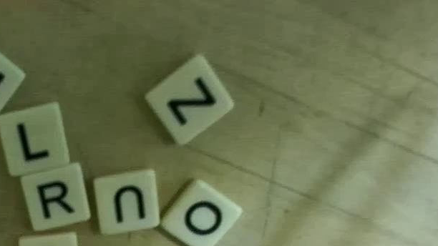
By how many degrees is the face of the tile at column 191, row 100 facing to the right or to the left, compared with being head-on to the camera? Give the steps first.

Normal (right, down, forward): (0.31, 0.16, -0.94)
Result: 16° right.

